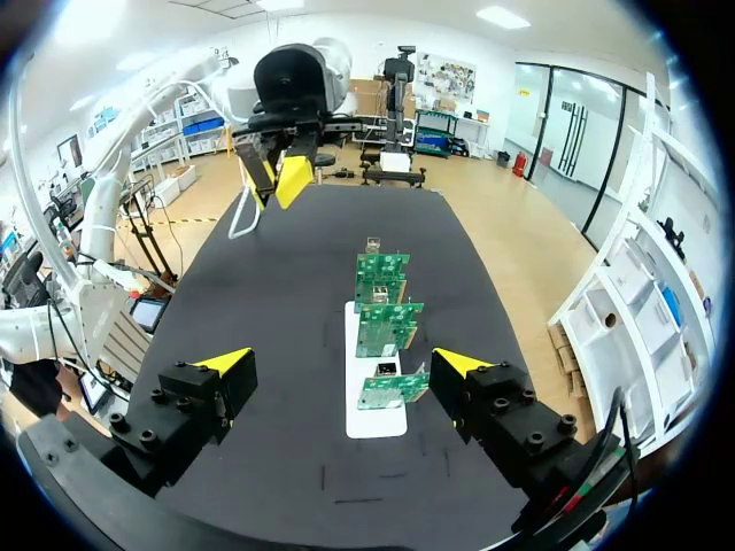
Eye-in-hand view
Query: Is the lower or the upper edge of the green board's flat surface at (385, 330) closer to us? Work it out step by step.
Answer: Normal (right, down, forward): x=0.04, y=0.71, z=-0.70
Result: The upper edge
